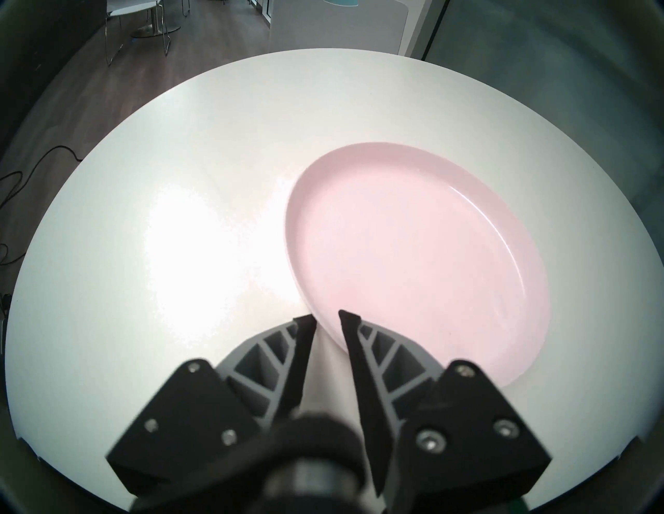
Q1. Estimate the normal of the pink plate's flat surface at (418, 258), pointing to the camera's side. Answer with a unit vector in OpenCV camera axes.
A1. [0.15, -0.49, -0.86]

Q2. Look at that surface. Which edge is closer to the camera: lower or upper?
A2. Lower.

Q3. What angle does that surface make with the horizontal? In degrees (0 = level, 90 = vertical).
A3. 3 degrees.

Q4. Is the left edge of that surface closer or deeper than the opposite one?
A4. Closer.

